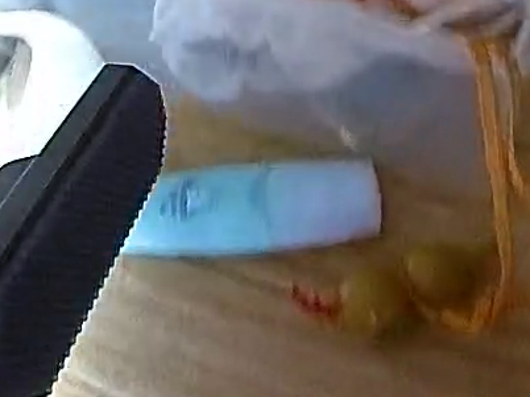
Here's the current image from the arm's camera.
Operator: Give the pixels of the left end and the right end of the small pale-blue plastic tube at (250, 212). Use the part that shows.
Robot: (119, 222) and (382, 196)
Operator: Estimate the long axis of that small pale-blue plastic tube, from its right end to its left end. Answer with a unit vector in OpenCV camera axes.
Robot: x=-0.98, y=0.13, z=0.17
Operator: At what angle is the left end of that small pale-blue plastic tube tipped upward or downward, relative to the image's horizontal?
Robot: 6° downward
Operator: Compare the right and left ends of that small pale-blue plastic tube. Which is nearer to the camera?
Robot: the right end
